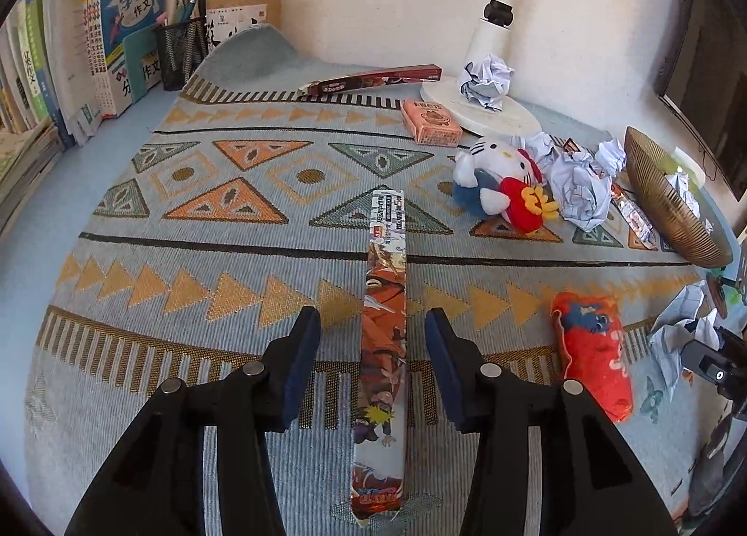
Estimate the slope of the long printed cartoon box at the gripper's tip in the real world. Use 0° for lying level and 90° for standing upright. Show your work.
Ends: upper (386, 188); lower (375, 525)
Axis, lower to upper (right, down, forward): [0.04, -0.83, 0.56]
Up: [0.14, -0.54, -0.83]
Result: 1 deg.
